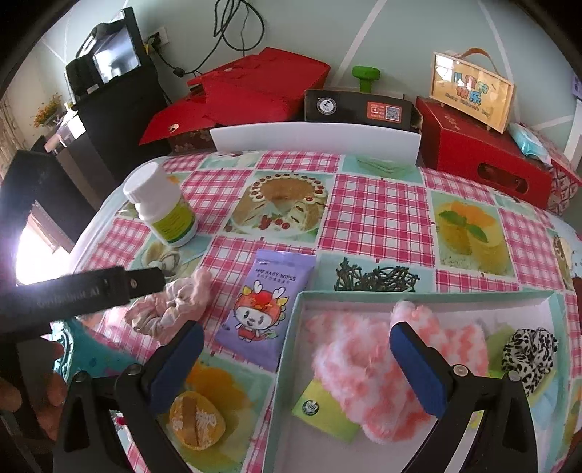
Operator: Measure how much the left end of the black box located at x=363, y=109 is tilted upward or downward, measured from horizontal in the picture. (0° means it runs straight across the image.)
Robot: up by 6 deg
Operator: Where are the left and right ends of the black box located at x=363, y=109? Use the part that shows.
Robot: x=304, y=106 and x=421, y=119
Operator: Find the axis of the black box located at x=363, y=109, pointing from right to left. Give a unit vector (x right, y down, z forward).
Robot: (-0.98, -0.08, 0.19)
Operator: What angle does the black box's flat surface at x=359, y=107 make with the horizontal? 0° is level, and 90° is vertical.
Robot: 69 deg
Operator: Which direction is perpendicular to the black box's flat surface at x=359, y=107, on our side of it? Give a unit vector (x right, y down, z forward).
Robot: (-0.21, 0.51, -0.84)
